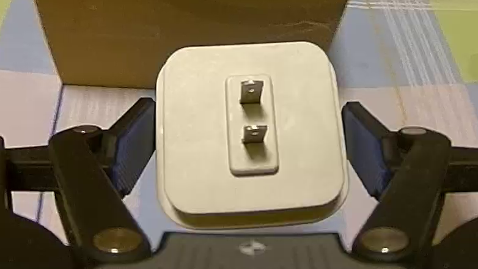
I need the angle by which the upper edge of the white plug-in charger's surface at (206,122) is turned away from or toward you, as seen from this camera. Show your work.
Normal (right, down, forward): (0.00, -0.30, -0.95)
Result: 19° away
